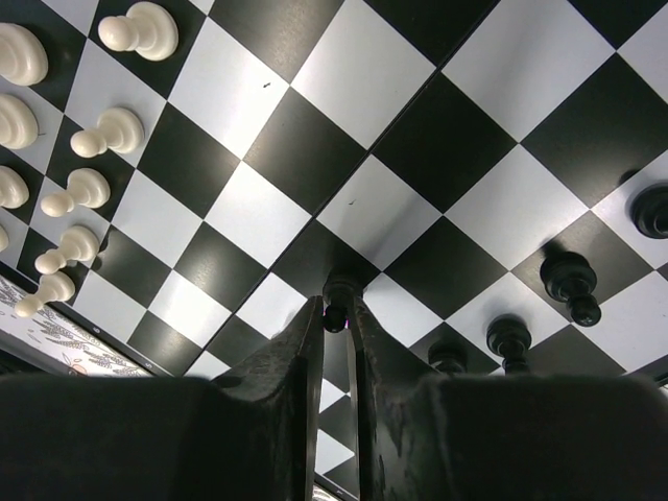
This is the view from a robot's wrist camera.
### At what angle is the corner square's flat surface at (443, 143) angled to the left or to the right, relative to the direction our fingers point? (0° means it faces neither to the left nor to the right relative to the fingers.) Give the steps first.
Normal (right, down, forward): (-0.22, 0.47, -0.86)
Fingers: (0.00, -0.76, 0.65)
Result: Left by 13°

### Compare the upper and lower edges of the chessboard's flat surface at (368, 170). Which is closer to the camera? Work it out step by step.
Normal (right, down, forward): (-0.22, 0.48, -0.85)
Result: Upper

